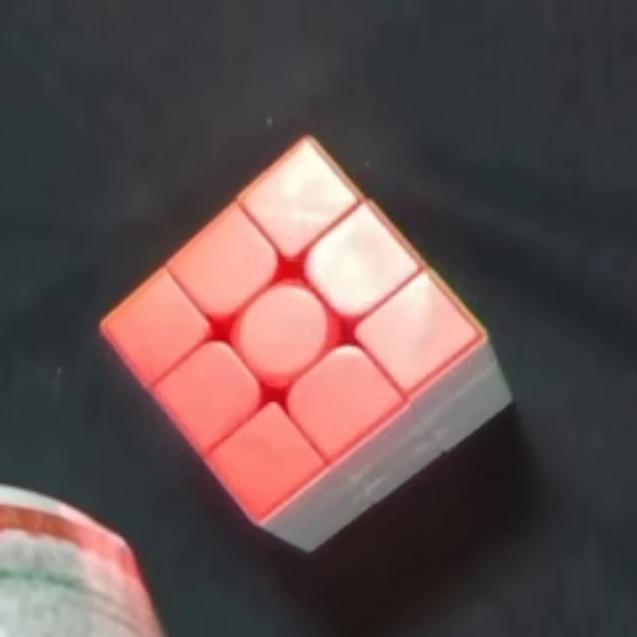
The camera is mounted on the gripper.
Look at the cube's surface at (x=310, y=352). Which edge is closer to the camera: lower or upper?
The lower edge
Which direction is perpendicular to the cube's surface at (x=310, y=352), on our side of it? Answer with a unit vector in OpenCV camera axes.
x=-0.18, y=-0.23, z=-0.96
